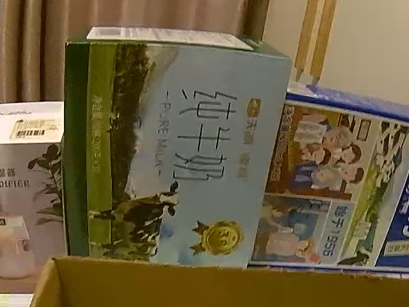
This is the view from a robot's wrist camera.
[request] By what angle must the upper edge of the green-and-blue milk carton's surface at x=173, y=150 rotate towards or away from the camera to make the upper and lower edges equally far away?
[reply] turn it 23° away from the camera
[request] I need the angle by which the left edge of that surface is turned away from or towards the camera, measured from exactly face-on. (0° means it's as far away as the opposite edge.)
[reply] 8° towards
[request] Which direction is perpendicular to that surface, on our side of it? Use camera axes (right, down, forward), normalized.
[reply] x=0.19, y=0.40, z=-0.90
